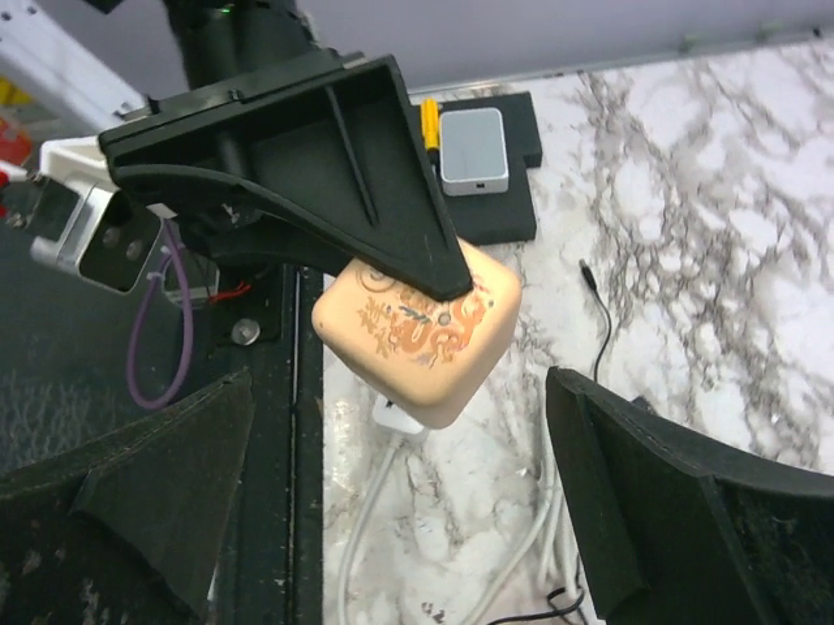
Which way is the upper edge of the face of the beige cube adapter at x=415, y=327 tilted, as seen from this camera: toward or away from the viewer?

away from the viewer

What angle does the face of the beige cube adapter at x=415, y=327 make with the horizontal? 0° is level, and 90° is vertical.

8 degrees

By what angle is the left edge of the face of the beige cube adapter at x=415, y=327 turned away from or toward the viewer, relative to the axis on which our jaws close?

away from the viewer by 3 degrees

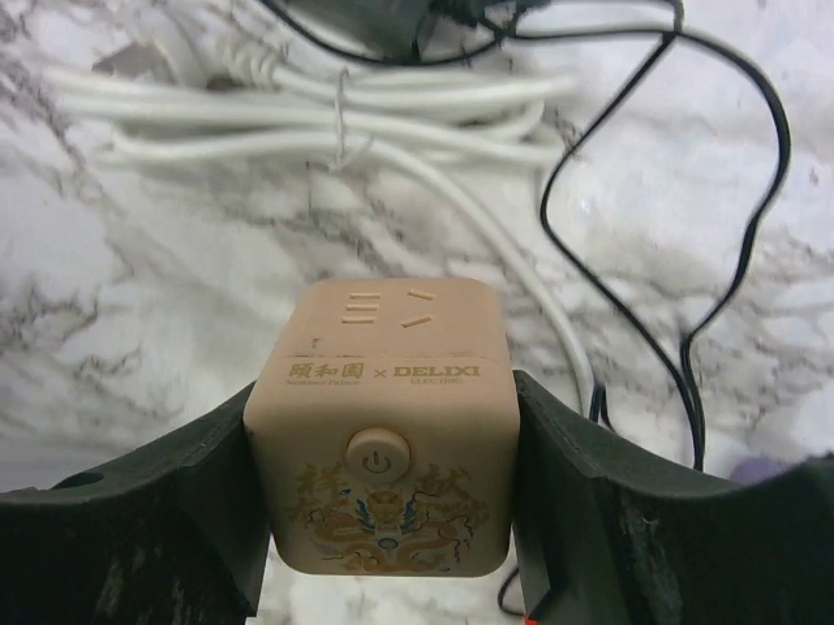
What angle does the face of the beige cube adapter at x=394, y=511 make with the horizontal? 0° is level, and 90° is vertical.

13 degrees

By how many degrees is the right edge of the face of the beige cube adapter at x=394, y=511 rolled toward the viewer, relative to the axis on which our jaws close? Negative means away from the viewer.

0

